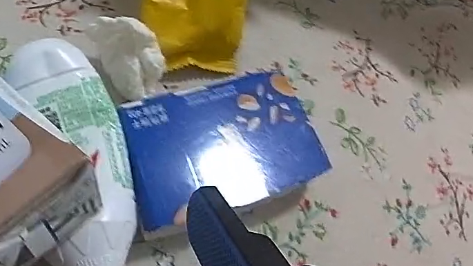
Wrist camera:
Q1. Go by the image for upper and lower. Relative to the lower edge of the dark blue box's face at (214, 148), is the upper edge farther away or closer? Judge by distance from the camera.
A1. farther away

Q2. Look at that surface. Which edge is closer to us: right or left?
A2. the left edge

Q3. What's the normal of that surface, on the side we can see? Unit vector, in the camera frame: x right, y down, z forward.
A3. (0.34, -0.45, -0.83)

